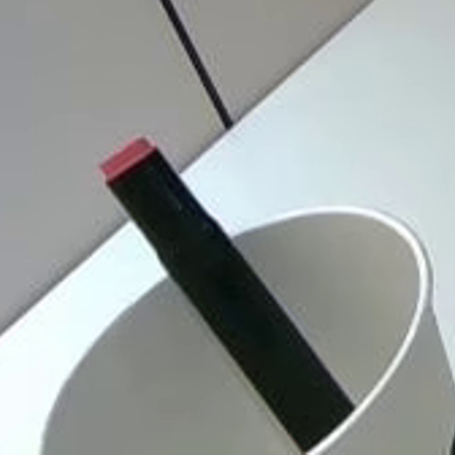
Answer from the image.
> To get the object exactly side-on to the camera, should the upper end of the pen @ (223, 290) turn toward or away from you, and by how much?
turn it 6 deg away from me
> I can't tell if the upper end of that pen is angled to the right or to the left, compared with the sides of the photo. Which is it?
to the left
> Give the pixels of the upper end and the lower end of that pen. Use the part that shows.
(119, 151) and (330, 432)
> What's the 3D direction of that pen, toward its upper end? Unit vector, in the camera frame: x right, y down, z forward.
[-0.60, -0.80, -0.07]
